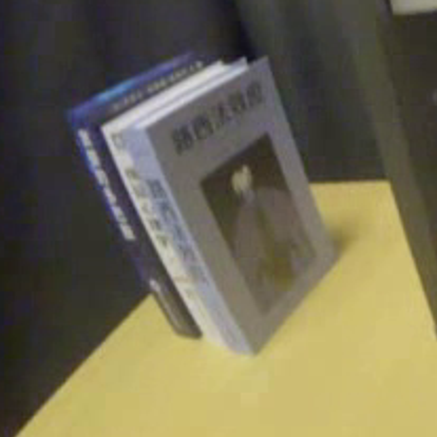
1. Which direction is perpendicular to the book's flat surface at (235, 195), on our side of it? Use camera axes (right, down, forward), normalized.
[0.70, 0.02, -0.71]
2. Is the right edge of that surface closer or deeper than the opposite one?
Deeper.
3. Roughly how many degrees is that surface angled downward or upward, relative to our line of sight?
0°.
